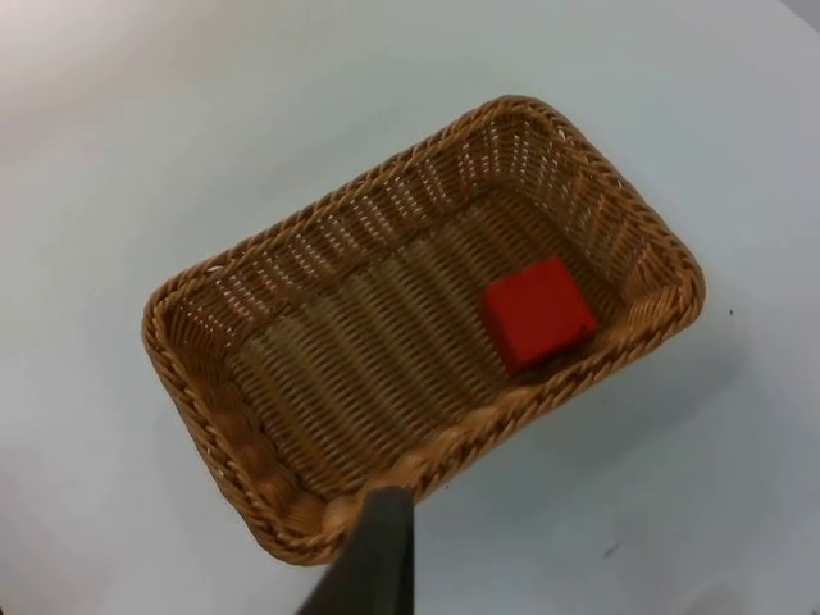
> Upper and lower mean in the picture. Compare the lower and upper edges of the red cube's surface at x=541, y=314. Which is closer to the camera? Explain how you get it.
Normal (right, down, forward): [-0.03, -0.37, -0.93]
Result: Lower
